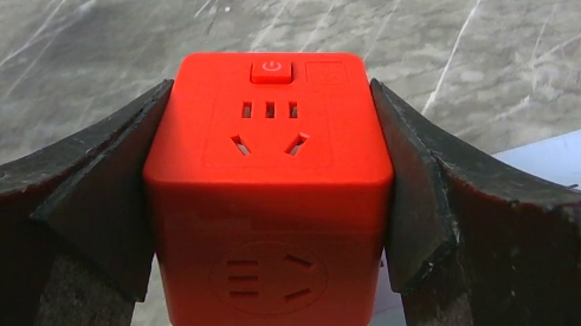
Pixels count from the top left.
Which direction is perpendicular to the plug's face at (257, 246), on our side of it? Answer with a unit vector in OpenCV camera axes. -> x=0.02, y=0.59, z=-0.80
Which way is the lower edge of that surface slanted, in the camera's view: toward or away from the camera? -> Away
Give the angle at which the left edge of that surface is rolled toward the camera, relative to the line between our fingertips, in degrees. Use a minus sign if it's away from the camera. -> 1
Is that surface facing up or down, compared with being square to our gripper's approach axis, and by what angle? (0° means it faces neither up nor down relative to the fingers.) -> Up by 28°
